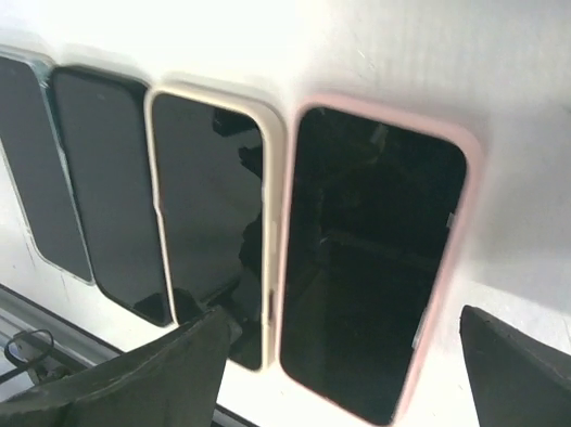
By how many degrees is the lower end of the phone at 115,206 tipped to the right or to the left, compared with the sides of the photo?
11 degrees right.
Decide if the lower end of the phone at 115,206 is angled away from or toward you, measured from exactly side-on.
Away.
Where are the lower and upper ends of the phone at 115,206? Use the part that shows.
139,330 and 89,67
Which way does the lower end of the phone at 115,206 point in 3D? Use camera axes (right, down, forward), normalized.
x=-0.04, y=0.91, z=0.42
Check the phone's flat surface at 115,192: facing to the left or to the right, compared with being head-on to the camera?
Left.
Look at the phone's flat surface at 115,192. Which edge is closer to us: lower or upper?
Upper.
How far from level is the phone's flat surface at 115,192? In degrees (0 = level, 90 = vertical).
0 degrees.
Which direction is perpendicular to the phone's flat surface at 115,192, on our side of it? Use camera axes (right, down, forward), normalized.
x=-0.60, y=0.32, z=-0.74
